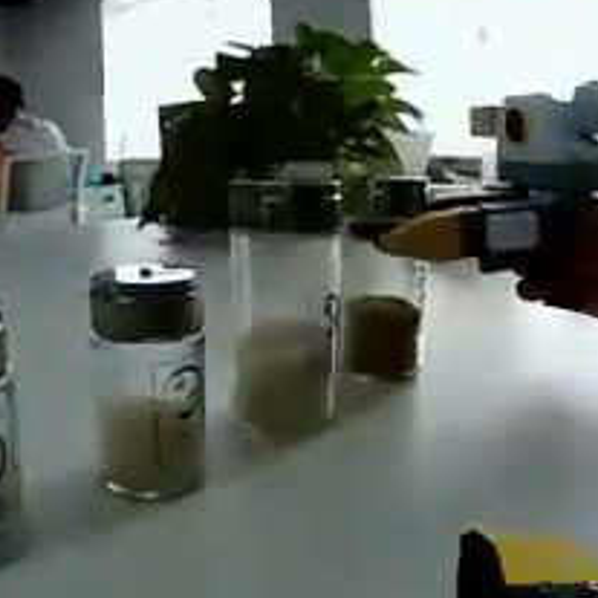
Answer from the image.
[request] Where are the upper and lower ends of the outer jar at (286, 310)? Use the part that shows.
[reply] (288, 180) and (279, 440)
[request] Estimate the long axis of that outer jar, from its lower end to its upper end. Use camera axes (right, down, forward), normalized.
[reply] (0.03, -0.98, -0.19)
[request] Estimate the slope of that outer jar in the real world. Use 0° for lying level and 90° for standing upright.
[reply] 88 degrees
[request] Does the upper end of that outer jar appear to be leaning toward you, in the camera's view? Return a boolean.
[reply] true
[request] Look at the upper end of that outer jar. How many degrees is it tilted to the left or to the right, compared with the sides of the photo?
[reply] right by 2 degrees
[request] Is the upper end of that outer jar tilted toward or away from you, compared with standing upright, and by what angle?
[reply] away by 2 degrees
